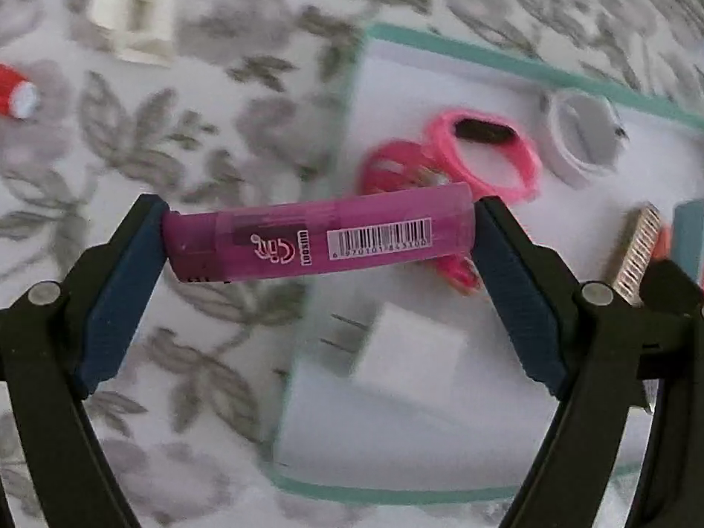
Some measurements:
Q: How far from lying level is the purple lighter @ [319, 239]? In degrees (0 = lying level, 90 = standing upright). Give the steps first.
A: Ends: right [474, 211]; left [163, 254]
Axis, left to right (right, down, forward): (0.99, -0.15, 0.06)
Up: (0.18, -0.11, -0.98)
Result: 8°.
